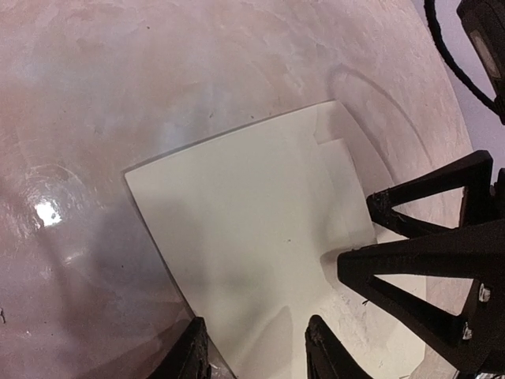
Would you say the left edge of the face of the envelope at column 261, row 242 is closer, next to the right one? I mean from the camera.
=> yep
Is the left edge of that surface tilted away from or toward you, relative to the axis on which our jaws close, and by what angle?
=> 32° toward
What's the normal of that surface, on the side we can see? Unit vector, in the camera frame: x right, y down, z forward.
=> (0.52, -0.16, -0.84)
